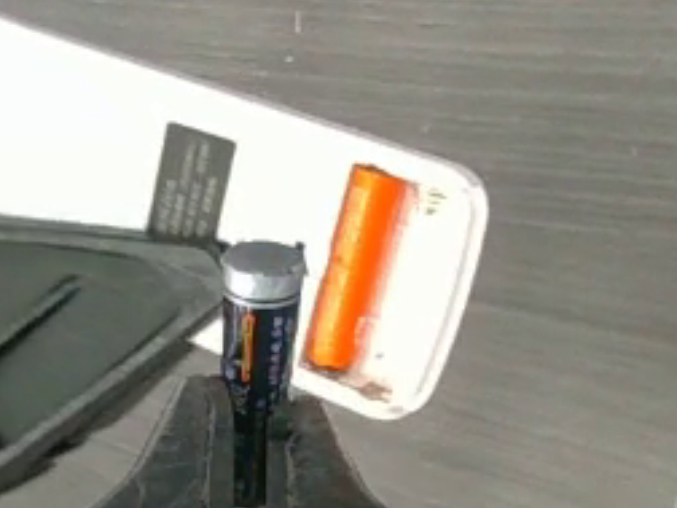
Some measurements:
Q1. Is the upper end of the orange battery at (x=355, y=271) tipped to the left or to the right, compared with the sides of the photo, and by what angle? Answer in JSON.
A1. {"direction": "right", "degrees": 16}

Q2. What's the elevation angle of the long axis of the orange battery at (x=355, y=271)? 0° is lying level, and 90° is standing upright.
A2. 14 deg

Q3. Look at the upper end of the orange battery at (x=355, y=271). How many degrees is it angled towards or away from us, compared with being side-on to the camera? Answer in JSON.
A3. {"direction": "towards", "degrees": 16}

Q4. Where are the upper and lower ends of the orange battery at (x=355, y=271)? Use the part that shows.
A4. (x=384, y=170) and (x=326, y=371)

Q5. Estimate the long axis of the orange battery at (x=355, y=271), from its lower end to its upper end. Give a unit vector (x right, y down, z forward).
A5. x=0.27, y=-0.93, z=-0.26

